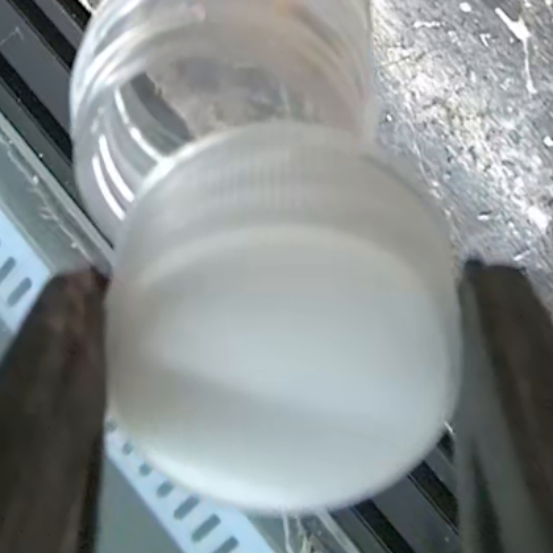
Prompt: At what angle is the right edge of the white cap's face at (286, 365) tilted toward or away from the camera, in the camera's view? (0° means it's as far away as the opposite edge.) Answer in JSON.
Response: {"direction": "away", "degrees": 1}

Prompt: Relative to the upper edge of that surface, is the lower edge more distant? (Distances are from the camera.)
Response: yes

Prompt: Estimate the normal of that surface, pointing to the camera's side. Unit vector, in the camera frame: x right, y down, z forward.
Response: (0.01, 0.58, -0.82)

